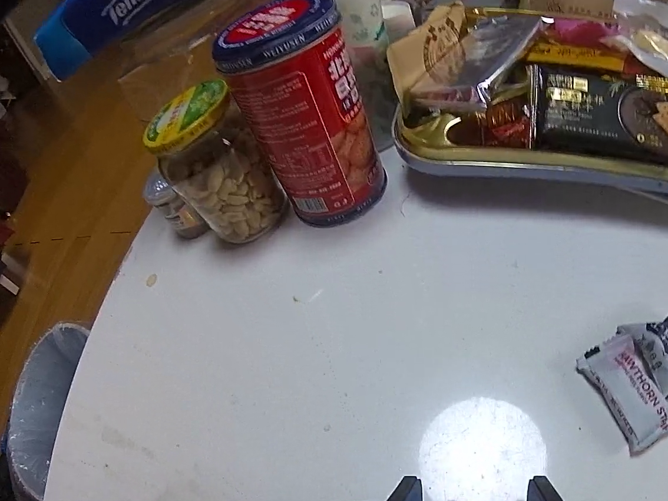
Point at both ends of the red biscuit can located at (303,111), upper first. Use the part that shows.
(260,5) and (350,219)
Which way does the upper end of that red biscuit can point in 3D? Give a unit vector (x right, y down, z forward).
x=-0.33, y=-0.58, z=-0.74
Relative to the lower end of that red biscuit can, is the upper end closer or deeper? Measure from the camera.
Closer.
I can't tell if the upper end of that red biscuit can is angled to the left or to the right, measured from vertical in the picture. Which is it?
Left.
